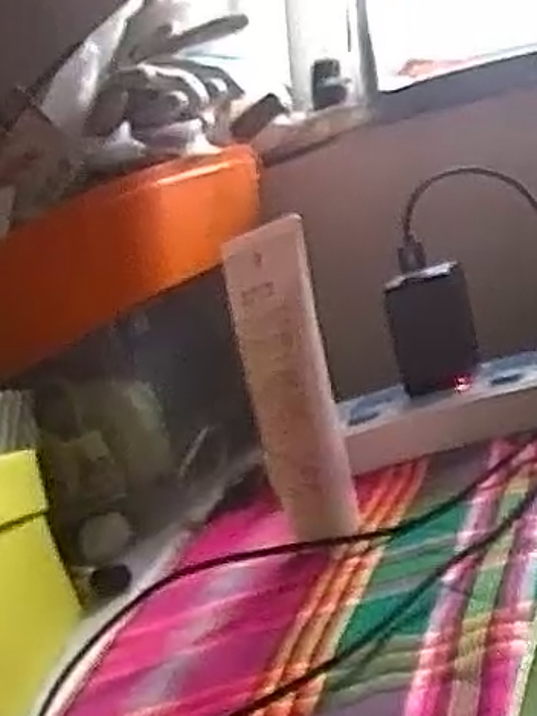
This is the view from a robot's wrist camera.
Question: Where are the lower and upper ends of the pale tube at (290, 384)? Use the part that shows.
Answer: (329, 543) and (263, 223)

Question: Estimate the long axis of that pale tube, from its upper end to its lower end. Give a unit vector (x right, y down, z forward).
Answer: x=0.27, y=0.96, z=0.04

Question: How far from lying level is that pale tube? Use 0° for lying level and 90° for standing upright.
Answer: 84°.

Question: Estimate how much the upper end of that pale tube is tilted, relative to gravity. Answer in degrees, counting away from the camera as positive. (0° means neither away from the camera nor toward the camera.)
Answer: 5

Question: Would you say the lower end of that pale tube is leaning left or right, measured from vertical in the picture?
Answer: Right.

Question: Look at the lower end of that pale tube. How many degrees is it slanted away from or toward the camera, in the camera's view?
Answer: 5° away.

